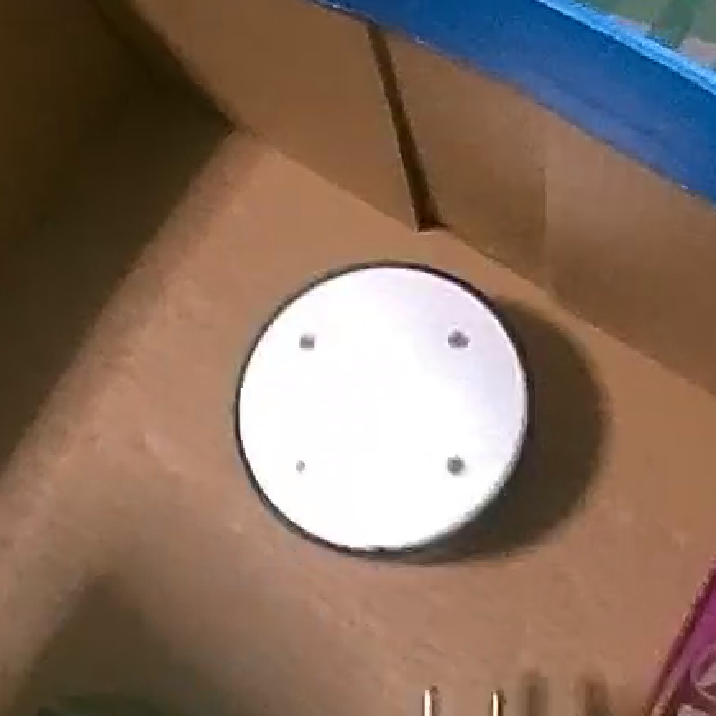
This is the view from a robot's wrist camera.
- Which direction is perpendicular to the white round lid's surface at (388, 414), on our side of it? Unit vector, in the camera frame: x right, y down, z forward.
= [-0.19, -0.28, -0.94]
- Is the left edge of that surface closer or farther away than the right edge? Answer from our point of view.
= farther away
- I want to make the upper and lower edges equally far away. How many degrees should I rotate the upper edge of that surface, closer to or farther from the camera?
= turn it closer to the camera by 13 deg
